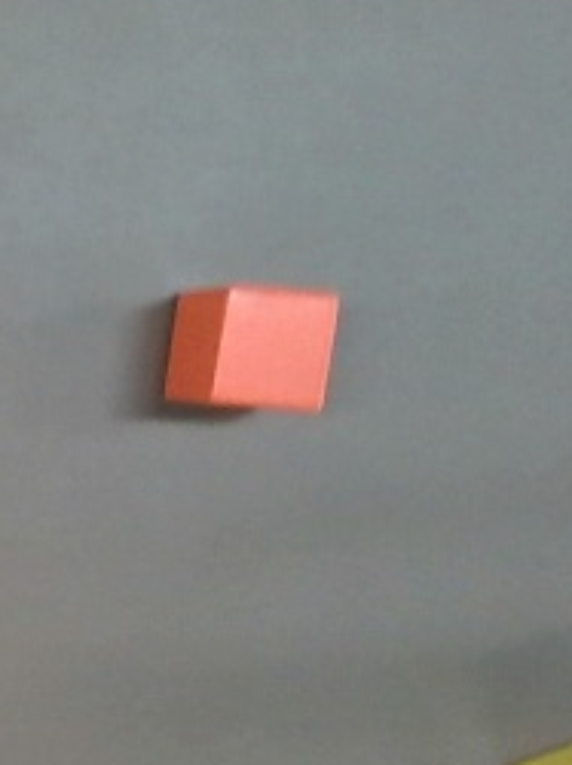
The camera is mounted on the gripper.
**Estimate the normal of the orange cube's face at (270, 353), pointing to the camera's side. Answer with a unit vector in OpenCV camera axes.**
[0.45, -0.05, -0.89]

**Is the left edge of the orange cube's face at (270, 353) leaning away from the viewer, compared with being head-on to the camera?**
no

